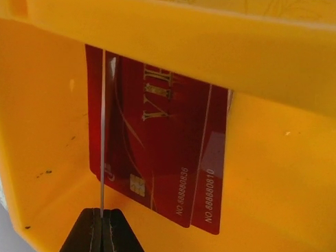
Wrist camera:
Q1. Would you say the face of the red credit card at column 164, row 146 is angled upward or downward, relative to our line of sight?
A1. down

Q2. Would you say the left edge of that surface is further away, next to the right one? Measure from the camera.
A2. yes

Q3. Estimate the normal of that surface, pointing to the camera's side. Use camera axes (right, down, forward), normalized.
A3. [-0.41, 0.50, -0.76]

